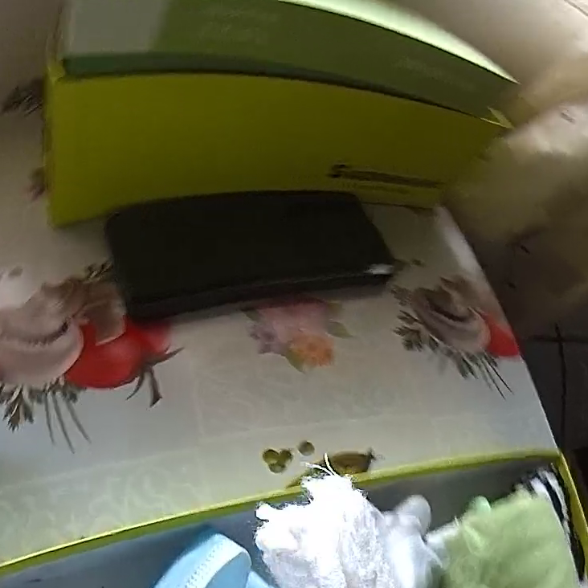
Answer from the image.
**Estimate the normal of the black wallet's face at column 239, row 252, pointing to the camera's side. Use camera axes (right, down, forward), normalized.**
x=0.32, y=-0.59, z=-0.75

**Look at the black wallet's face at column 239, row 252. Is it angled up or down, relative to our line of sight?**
up

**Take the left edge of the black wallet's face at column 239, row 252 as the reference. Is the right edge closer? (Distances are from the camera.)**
no

